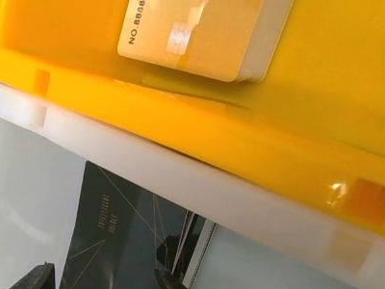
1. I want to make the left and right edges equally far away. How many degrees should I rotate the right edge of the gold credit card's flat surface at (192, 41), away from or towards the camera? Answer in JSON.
{"turn": "away", "degrees": 29}
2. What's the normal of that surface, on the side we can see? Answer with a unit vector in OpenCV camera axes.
(-0.46, -0.06, -0.89)
